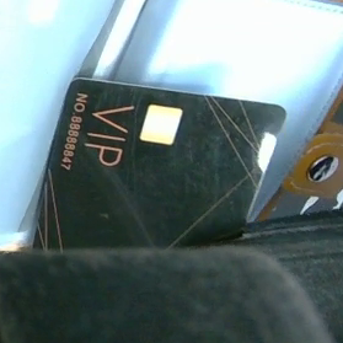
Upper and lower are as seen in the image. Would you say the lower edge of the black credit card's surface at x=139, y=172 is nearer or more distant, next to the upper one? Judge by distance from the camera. more distant
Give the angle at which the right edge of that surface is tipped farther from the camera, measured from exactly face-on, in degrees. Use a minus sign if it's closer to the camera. 12
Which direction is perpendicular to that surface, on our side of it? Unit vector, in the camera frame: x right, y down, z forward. x=0.24, y=0.41, z=-0.88
